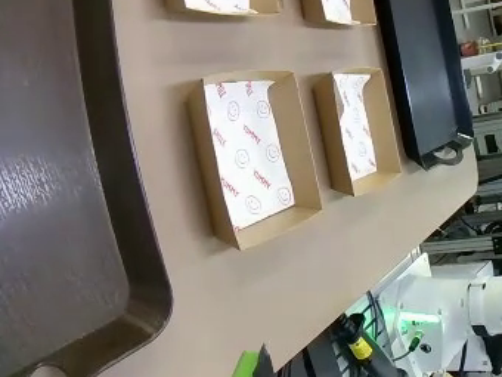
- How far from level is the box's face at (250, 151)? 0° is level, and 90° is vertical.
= 1 deg
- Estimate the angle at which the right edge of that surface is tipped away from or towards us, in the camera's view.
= 48 deg away from us
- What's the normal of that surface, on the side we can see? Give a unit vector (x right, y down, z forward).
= [0.74, -0.11, -0.67]
